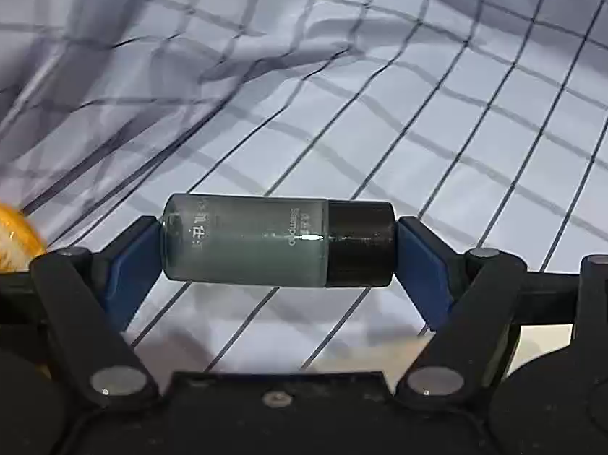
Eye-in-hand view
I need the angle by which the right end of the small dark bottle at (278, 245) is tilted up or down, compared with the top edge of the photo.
down by 3 degrees
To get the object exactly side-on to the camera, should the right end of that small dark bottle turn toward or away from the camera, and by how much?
turn it away from the camera by 4 degrees
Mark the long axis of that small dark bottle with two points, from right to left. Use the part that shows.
(395, 249) and (161, 236)
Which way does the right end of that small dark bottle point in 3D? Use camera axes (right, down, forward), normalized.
(1.00, 0.05, -0.02)
